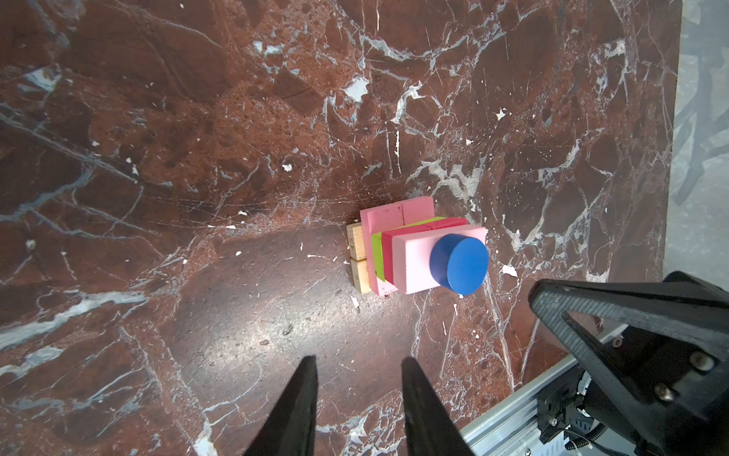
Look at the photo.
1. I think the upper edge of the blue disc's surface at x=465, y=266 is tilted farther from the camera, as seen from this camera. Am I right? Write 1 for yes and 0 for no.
0
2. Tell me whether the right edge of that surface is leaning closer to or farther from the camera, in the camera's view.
farther
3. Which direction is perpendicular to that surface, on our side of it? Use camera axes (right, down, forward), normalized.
[0.39, 0.12, -0.91]
